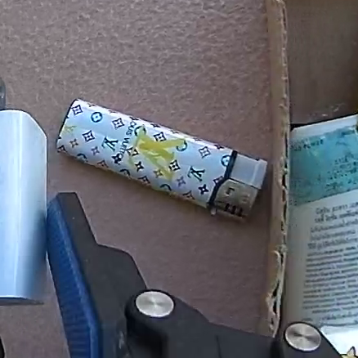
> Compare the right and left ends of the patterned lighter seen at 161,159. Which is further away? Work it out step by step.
Ends: right 259,195; left 61,121
Axis, left to right (right, down, forward): (0.93, 0.36, -0.12)
Result: the left end
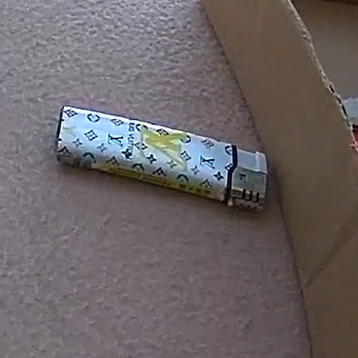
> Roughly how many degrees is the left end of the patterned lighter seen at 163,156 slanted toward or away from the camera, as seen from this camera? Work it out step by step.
Ends: left 57,131; right 267,187
Axis, right to left (right, down, forward): (-0.97, -0.22, -0.14)
Result: toward the camera by 6°
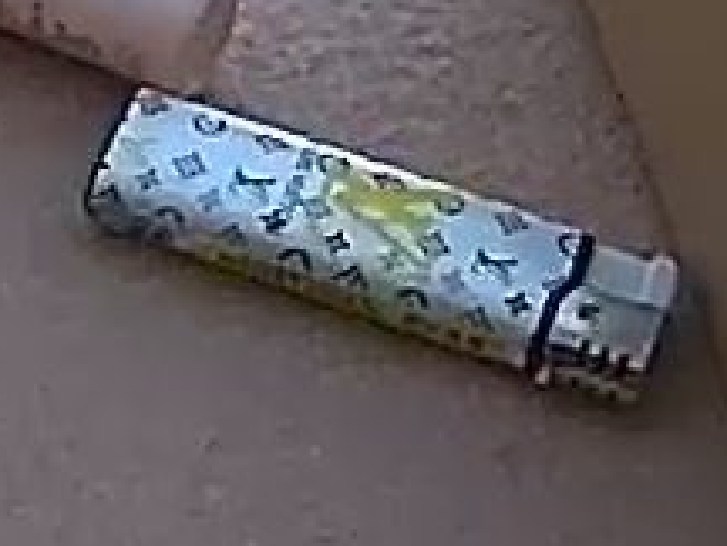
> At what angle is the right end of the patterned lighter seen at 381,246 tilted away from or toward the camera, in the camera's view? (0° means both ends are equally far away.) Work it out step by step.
Ends: right 663,342; left 98,153
Axis, left to right (right, down, forward): (0.95, 0.31, -0.09)
Result: toward the camera by 5°
